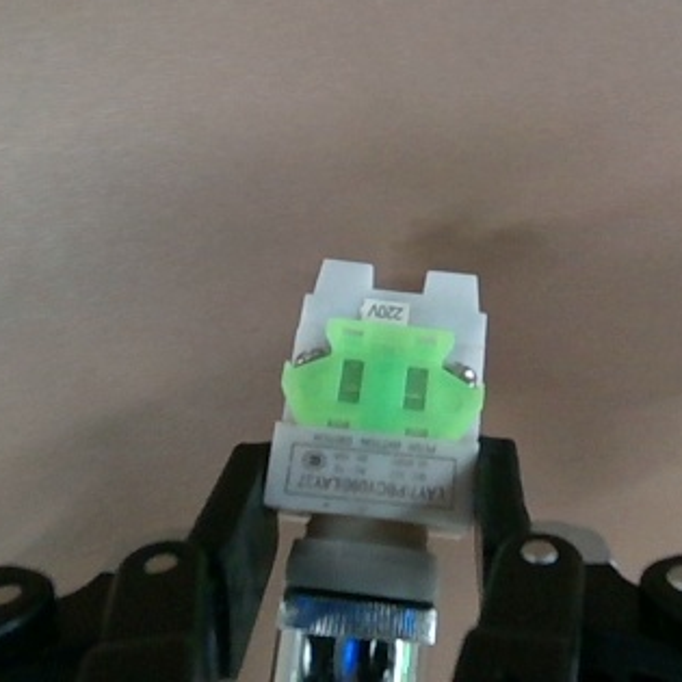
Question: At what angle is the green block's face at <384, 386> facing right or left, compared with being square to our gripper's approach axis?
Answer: 0°

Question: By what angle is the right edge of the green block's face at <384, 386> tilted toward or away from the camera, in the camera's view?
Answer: toward the camera by 4°

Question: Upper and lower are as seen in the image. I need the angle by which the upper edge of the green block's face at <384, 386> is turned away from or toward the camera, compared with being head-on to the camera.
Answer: away from the camera by 15°

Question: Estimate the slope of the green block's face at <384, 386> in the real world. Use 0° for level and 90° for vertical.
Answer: 40°

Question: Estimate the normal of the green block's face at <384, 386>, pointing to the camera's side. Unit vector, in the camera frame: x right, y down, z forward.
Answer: [-0.11, -0.30, -0.95]

